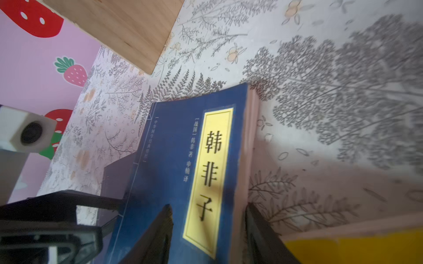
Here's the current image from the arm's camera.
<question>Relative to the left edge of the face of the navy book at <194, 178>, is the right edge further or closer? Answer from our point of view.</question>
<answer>Closer.</answer>
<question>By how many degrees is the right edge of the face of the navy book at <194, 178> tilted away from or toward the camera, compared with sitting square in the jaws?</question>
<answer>Toward the camera by 36°.</answer>
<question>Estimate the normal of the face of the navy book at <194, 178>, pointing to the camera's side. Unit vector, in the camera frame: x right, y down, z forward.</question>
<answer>(-0.57, -0.30, -0.76)</answer>
